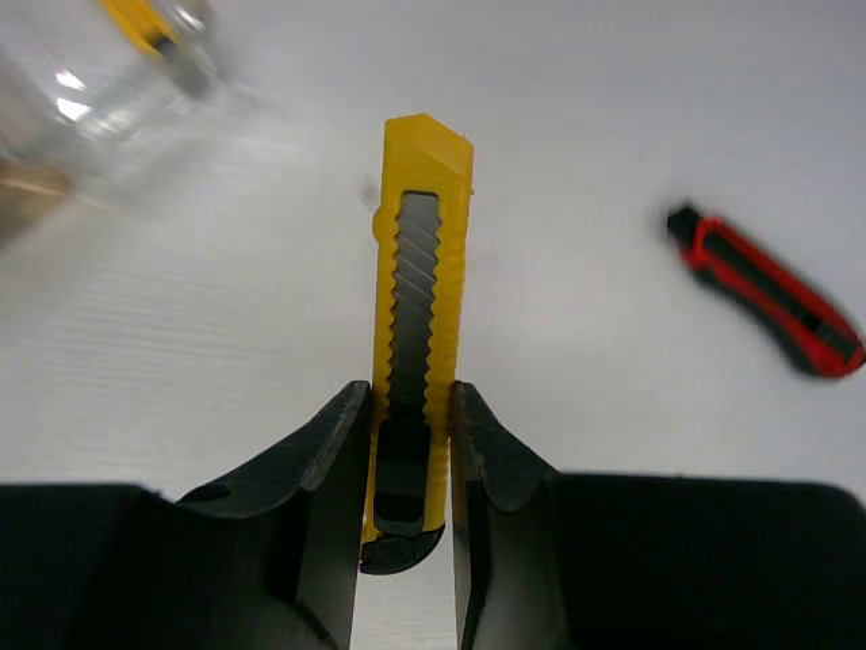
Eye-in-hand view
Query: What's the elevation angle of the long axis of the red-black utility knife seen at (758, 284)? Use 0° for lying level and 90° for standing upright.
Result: 12°
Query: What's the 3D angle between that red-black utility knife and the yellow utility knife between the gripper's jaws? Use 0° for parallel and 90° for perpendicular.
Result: 55°
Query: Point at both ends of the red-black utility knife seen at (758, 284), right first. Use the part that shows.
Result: (857, 368) and (672, 211)
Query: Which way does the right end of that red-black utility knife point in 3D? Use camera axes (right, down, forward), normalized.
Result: [0.78, 0.62, 0.05]
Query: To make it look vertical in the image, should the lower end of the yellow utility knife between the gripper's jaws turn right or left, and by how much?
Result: turn it 3° right
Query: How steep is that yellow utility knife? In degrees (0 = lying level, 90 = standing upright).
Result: 5°
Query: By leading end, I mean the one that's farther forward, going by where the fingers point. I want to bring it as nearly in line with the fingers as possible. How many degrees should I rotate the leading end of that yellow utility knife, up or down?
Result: turn it 51° down
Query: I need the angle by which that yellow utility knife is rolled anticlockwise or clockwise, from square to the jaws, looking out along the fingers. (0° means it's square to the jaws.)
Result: 4° clockwise
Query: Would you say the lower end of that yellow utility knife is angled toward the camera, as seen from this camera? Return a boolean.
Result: false
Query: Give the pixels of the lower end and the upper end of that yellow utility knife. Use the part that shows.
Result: (402, 575) and (429, 114)
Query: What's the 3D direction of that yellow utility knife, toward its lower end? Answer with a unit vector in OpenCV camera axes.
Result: [-0.07, 0.98, 0.19]
